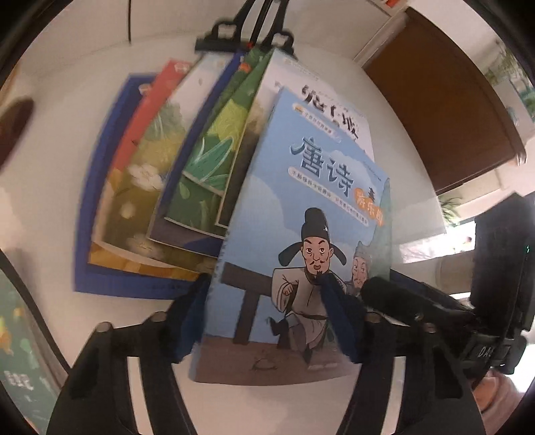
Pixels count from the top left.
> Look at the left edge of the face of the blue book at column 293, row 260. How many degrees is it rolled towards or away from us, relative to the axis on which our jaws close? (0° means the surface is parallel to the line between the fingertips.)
Towards us by 26 degrees.
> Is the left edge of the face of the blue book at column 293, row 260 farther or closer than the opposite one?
Closer.
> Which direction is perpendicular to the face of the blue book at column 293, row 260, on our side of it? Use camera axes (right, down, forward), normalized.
(0.45, -0.22, -0.86)
